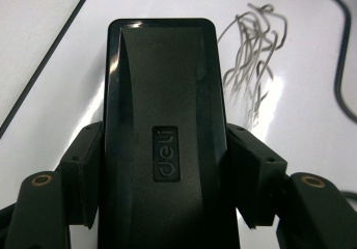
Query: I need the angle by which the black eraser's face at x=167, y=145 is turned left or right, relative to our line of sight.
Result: Right by 7 degrees.
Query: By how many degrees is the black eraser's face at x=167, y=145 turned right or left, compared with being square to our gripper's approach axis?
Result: Right by 1 degree.
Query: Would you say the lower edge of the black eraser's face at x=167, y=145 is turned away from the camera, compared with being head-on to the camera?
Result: No.
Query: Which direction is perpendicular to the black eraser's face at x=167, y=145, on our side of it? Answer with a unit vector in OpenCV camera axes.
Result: [0.17, -0.28, -0.94]
